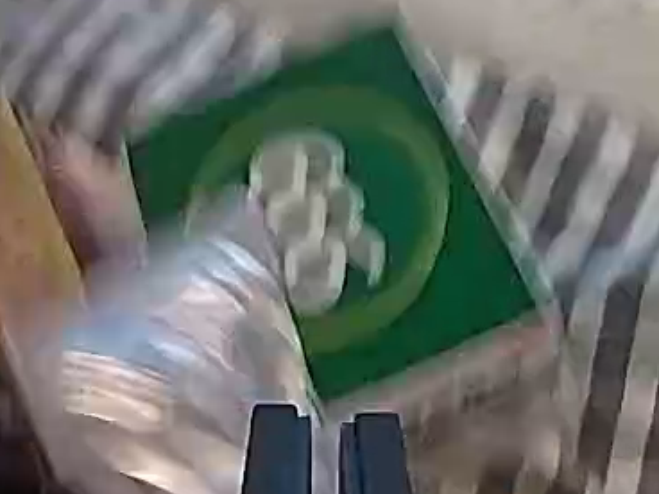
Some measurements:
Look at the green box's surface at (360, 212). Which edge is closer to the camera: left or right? right
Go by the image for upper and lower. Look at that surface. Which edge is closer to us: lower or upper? lower
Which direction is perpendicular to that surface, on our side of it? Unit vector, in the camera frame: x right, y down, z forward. (-0.25, -0.46, -0.85)
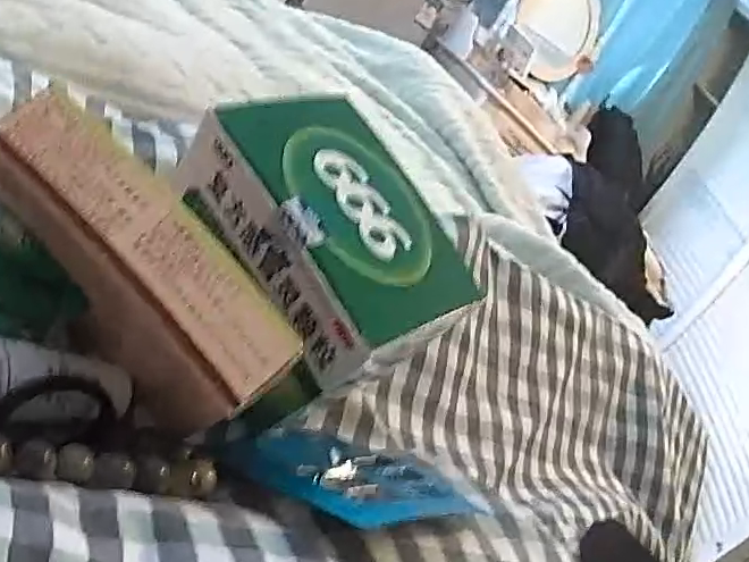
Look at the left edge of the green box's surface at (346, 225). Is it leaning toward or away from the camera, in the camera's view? toward
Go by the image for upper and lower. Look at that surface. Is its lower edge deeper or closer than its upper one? closer
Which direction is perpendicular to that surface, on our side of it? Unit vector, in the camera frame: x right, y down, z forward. (0.57, -0.49, -0.66)
